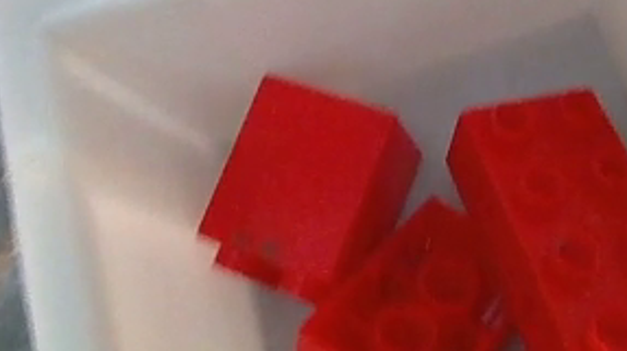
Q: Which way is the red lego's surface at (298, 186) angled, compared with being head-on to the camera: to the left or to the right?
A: Left
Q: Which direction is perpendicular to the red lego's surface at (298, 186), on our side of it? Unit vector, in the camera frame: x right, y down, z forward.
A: x=-0.32, y=-0.20, z=-0.93
